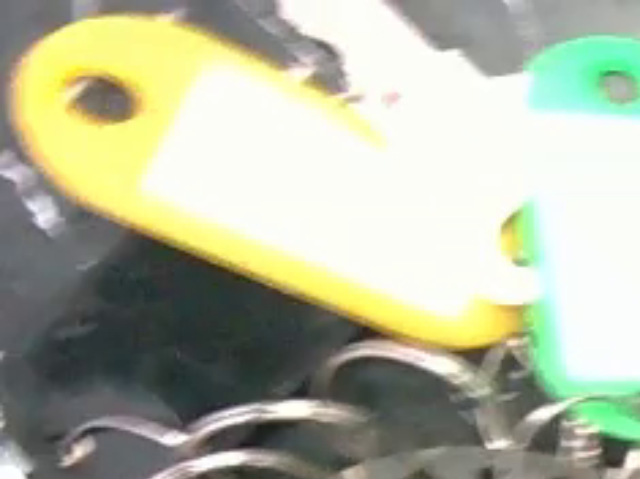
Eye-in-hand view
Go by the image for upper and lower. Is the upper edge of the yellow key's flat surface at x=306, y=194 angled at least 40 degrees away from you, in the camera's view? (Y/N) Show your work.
Normal (right, down, forward): [-0.03, -0.26, -0.97]
Result: N

